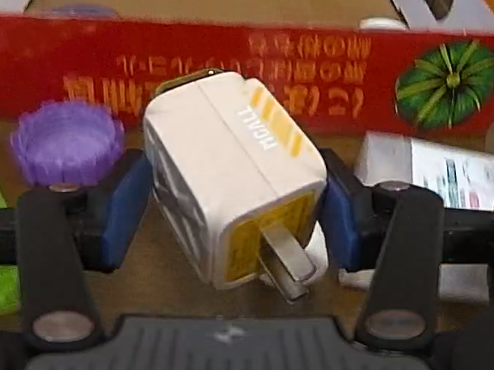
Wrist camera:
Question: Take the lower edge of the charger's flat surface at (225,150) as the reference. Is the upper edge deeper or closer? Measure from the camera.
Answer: deeper

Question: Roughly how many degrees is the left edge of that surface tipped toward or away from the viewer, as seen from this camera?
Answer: 1 degree toward the viewer

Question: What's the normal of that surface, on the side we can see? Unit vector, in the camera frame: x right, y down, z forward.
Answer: (0.04, -0.54, -0.84)

